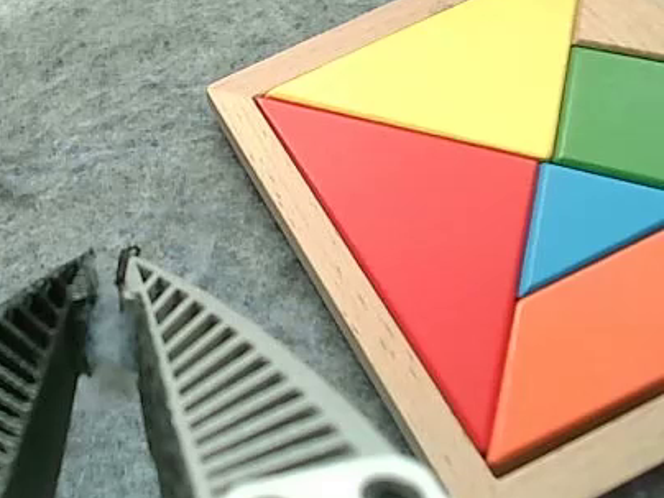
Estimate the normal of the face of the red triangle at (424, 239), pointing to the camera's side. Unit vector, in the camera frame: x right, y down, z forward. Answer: (0.02, -0.38, -0.93)
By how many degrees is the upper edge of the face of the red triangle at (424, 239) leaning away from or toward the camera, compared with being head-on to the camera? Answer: 23 degrees away from the camera
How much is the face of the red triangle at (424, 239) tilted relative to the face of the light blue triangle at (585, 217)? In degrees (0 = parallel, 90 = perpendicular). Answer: 1 degree
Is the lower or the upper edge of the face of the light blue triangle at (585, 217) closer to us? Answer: the lower edge
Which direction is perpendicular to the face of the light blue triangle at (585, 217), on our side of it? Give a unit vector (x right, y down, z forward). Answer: (0.03, -0.38, -0.92)
